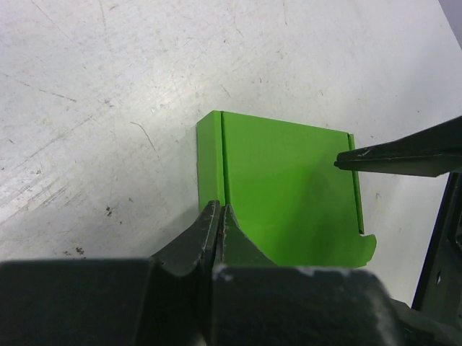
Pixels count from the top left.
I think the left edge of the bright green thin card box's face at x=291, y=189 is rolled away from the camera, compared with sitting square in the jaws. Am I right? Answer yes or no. No
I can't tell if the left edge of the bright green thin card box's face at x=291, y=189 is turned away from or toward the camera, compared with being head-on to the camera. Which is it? Toward
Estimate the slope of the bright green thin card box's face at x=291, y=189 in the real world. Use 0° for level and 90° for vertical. 1 degree
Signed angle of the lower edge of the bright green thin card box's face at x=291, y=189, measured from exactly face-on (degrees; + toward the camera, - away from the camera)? 11
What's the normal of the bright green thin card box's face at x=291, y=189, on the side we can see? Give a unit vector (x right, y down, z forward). [0.54, -0.18, -0.82]
